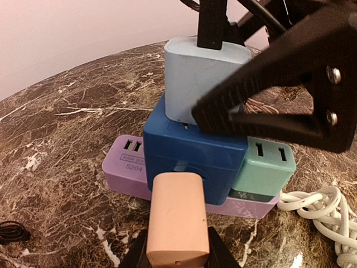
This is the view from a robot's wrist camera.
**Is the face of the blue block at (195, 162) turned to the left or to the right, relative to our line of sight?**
left

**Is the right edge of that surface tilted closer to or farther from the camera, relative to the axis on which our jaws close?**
closer

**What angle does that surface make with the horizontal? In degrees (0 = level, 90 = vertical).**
84°

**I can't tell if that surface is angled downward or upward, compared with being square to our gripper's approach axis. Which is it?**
down

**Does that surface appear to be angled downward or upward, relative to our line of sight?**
down

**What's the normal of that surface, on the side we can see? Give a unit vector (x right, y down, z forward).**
x=-0.18, y=0.58, z=-0.80

